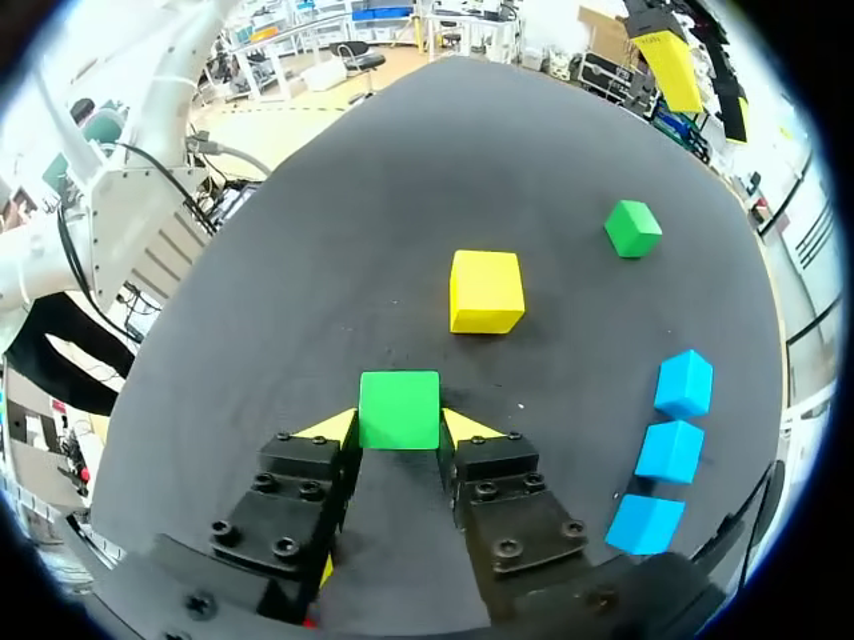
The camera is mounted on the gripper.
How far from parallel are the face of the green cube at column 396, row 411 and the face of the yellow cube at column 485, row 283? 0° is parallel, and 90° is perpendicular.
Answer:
3°
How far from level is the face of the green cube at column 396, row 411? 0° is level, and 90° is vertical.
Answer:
2°
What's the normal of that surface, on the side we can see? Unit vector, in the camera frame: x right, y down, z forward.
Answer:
x=0.03, y=-0.40, z=-0.92
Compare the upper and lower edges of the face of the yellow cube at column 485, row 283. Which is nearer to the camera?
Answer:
The lower edge
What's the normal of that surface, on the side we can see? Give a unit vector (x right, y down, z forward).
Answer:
x=0.00, y=-0.36, z=-0.93
